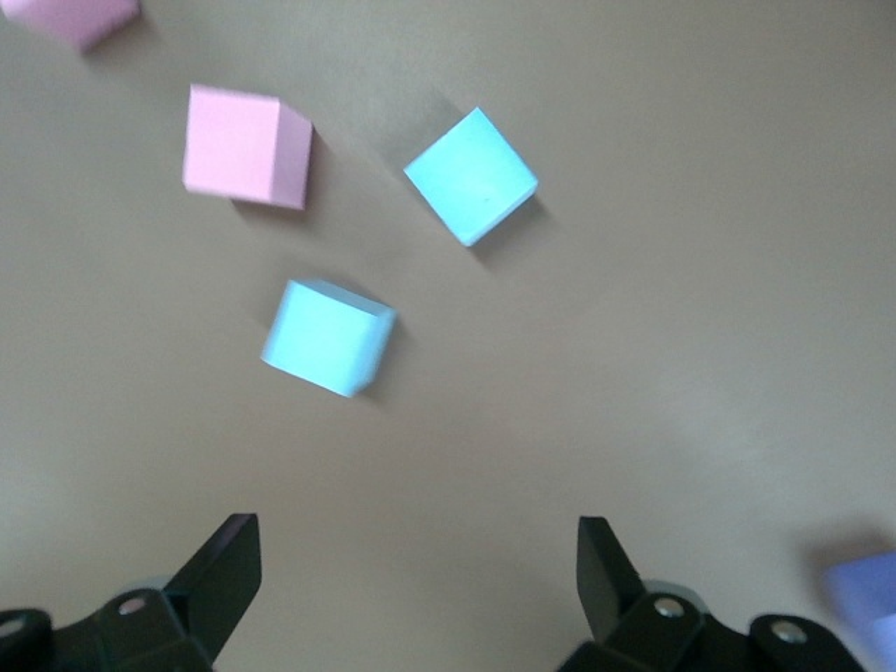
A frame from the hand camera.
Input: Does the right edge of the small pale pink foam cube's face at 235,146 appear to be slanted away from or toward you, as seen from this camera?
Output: Toward.
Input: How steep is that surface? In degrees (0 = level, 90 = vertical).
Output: 0 degrees.
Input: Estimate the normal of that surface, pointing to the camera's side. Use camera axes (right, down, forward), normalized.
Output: (-0.10, 0.14, -0.99)
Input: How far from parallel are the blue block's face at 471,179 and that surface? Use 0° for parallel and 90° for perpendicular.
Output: 1 degree.
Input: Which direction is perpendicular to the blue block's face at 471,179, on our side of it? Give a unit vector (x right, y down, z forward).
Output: (-0.08, 0.13, -0.99)
